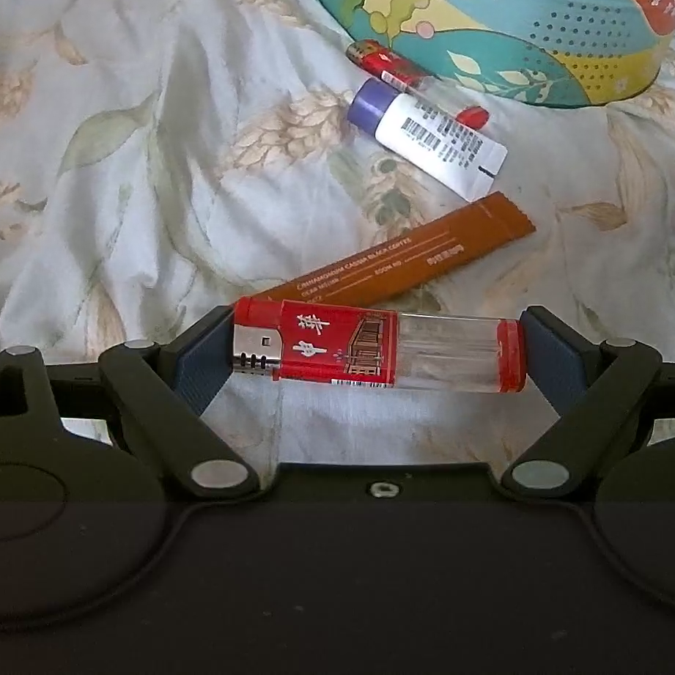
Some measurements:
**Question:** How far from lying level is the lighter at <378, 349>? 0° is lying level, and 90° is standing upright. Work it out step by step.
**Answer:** Ends: right <526, 357>; left <231, 333>
Axis, left to right (right, down, forward): (0.99, 0.09, -0.07)
Up: (0.12, -0.45, -0.89)
Result: 8 deg

